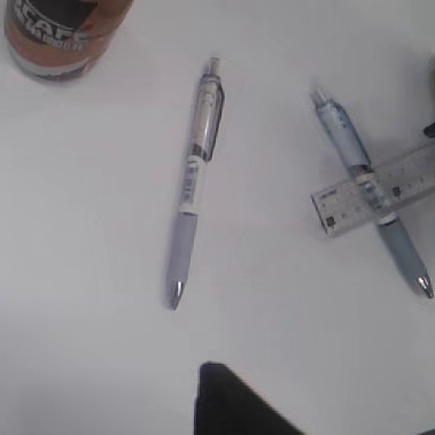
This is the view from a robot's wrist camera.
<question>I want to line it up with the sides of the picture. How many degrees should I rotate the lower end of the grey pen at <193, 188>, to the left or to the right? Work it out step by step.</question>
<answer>Ends: lower <171, 308>; upper <218, 58>
Result: Turn it right by 11 degrees</answer>
